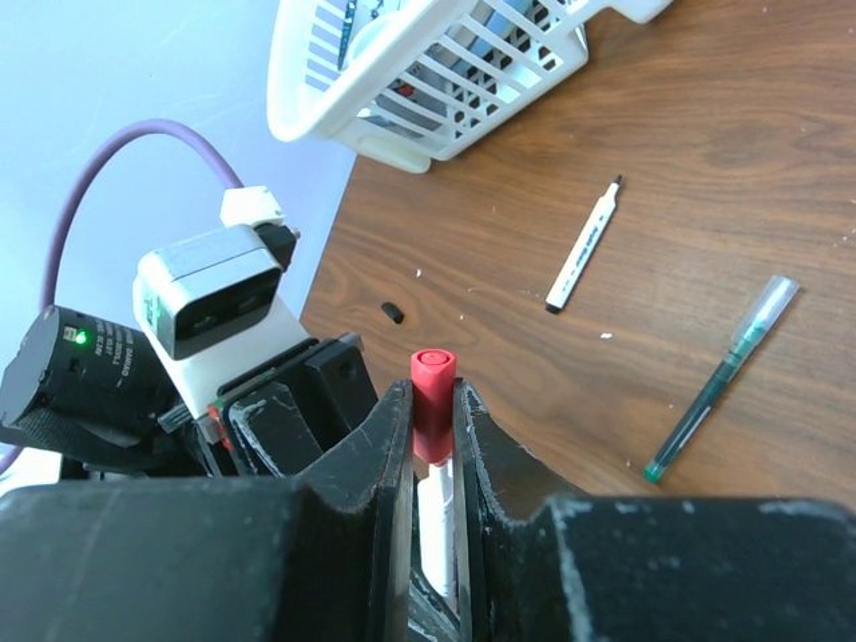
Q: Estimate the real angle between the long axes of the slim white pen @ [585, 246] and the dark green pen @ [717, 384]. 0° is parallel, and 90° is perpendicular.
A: 4 degrees
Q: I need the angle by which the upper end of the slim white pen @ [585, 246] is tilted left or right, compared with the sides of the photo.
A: right by 28 degrees
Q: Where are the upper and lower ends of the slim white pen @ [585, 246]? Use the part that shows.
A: [621, 176] and [551, 312]
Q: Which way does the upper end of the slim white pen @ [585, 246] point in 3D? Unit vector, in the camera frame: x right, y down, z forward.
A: (0.42, -0.89, -0.19)
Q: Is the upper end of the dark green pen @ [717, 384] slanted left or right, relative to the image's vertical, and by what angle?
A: right by 34 degrees
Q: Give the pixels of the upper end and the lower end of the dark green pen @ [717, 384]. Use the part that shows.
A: [788, 278] and [649, 482]
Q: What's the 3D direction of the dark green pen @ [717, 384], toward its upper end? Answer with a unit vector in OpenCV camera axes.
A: (0.44, -0.86, -0.25)
